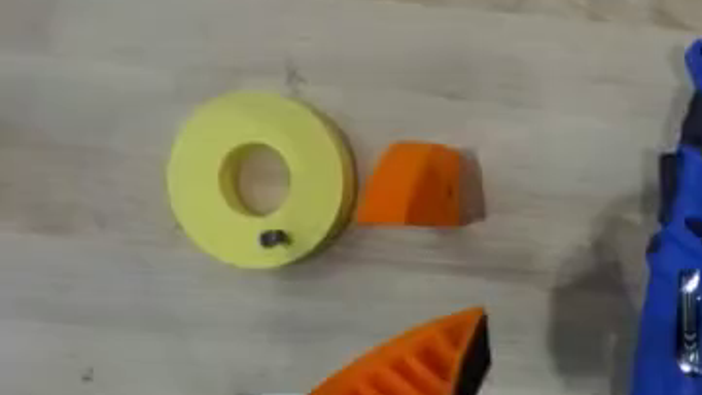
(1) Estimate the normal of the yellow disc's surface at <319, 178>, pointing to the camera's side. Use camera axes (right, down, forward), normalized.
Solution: x=-0.39, y=-0.04, z=-0.92
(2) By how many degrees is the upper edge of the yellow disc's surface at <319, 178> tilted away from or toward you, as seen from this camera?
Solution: away from me by 4 degrees
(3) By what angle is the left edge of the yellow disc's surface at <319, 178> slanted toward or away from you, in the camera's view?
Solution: away from me by 25 degrees
